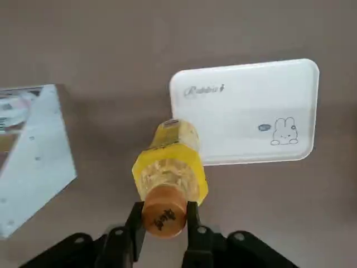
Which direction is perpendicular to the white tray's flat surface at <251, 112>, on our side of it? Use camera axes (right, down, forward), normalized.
(-0.08, 0.29, -0.95)

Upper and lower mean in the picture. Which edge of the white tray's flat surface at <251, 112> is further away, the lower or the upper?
the lower edge

